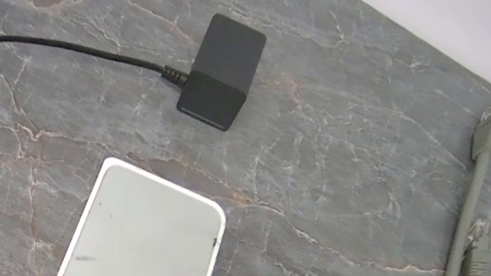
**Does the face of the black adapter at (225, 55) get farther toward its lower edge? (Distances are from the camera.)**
No

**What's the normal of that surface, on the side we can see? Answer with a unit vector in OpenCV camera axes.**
(0.42, -0.66, -0.63)

